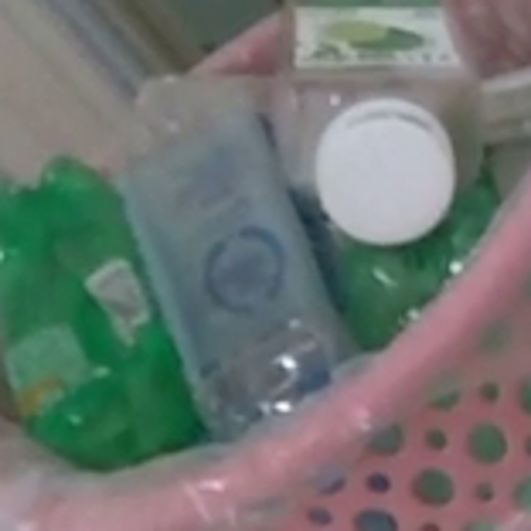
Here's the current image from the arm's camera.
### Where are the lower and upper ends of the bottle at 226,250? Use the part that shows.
282,422 and 170,76

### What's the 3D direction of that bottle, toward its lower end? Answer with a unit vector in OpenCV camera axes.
[0.29, 0.85, -0.45]

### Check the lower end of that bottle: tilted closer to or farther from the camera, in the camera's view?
closer

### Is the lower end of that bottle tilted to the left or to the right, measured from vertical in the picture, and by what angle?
18° right

